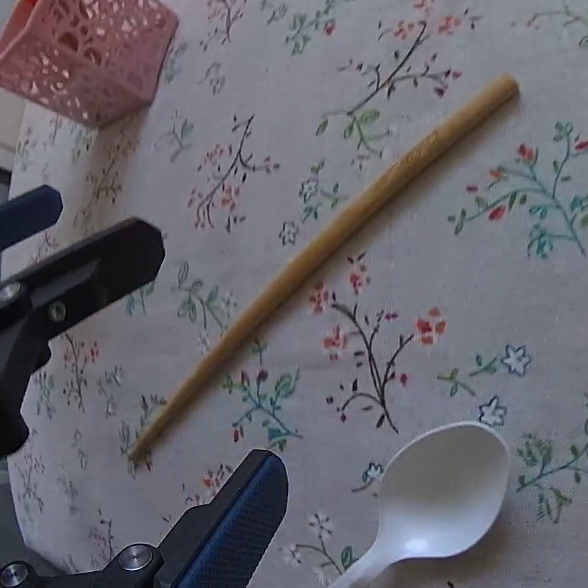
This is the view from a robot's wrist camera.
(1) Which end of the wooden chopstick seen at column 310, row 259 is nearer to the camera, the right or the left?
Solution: the right end
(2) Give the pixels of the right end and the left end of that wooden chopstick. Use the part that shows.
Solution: column 513, row 79 and column 131, row 460
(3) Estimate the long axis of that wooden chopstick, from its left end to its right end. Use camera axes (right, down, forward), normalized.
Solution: (0.66, -0.64, -0.39)
